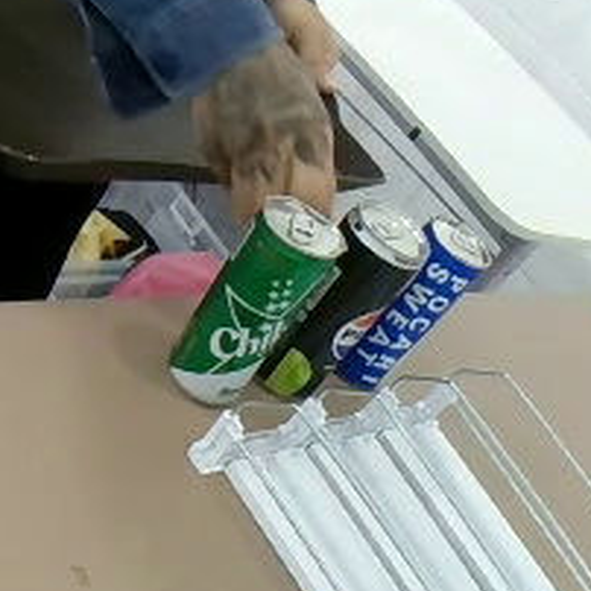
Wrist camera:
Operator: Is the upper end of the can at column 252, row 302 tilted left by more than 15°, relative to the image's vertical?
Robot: No
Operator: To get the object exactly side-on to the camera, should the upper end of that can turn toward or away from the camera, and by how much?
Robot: Turn it 31° away from the camera
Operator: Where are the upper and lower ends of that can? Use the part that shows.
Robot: column 316, row 210 and column 189, row 395
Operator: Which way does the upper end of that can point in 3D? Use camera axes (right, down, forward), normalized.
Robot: [0.51, -0.71, -0.49]
